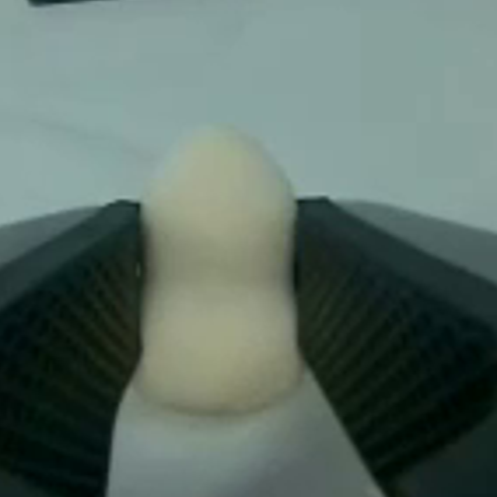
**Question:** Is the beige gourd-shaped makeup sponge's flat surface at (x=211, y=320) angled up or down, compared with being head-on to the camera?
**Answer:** Down

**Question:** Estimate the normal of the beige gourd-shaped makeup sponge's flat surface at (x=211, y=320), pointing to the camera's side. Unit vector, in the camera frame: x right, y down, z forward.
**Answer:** x=-0.07, y=0.38, z=-0.92

